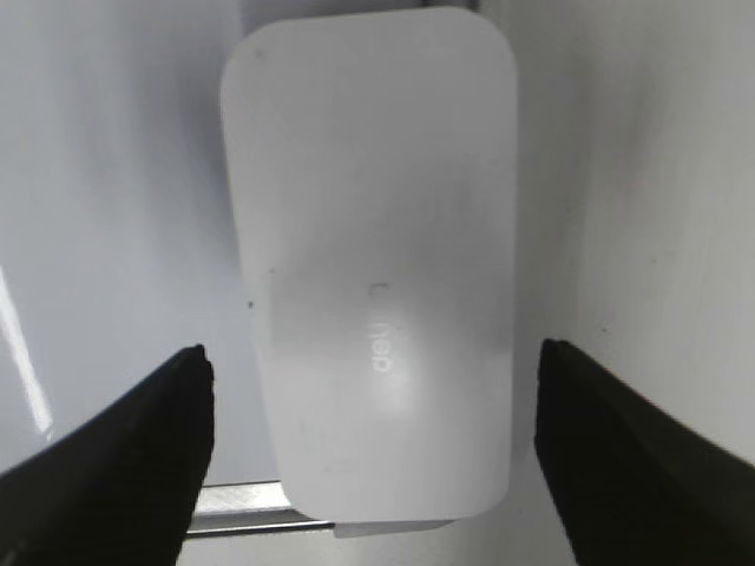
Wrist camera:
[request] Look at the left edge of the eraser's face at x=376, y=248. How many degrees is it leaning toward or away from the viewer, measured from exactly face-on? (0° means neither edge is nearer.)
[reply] Away from the viewer by 1 degree
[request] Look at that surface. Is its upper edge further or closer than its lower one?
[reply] Closer
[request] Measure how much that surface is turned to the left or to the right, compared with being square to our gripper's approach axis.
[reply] To the left by 2 degrees
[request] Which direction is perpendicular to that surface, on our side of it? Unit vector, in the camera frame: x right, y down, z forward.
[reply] [-0.01, 0.36, -0.93]
